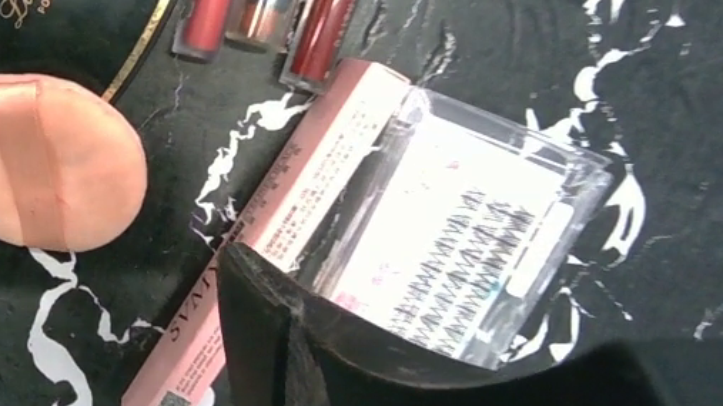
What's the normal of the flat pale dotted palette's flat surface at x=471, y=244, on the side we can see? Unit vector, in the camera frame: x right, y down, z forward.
[0.36, 0.31, -0.88]
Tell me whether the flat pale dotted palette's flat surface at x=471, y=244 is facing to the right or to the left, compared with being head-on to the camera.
Right.
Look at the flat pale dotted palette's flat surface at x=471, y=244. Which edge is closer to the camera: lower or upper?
Upper.
